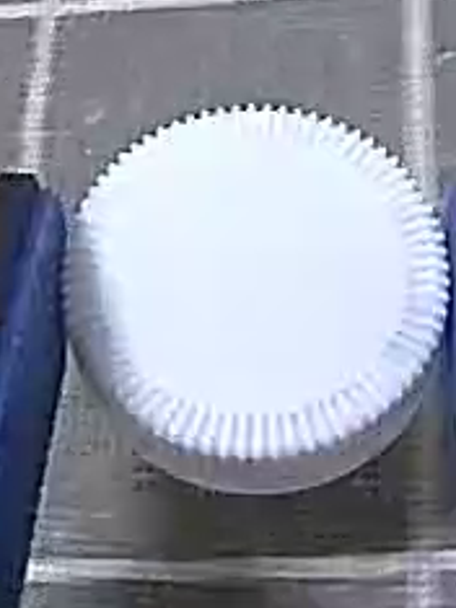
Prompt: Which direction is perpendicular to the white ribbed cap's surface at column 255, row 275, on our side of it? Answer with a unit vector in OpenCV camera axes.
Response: x=-0.11, y=-0.33, z=-0.94

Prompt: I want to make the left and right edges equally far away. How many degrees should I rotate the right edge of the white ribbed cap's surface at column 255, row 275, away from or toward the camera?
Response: turn it 6 degrees away from the camera

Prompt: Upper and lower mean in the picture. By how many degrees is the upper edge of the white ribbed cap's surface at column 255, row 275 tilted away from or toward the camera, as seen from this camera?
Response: 20 degrees away

